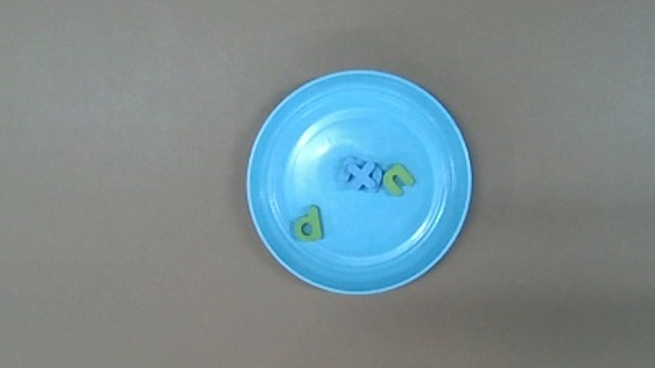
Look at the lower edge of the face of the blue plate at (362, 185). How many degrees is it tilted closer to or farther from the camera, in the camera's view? Farther from the camera by 4 degrees
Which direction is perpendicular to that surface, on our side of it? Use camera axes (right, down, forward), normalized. [-0.04, 0.06, -1.00]
